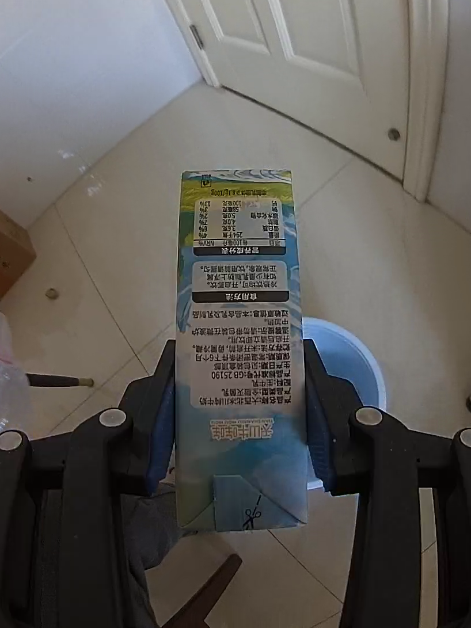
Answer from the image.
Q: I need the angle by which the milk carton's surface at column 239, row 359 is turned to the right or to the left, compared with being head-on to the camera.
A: 2° to the right.
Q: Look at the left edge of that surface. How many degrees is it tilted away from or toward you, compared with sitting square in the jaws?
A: 1° toward me.
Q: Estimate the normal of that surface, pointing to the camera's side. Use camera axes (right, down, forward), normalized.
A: (0.03, -0.22, -0.97)
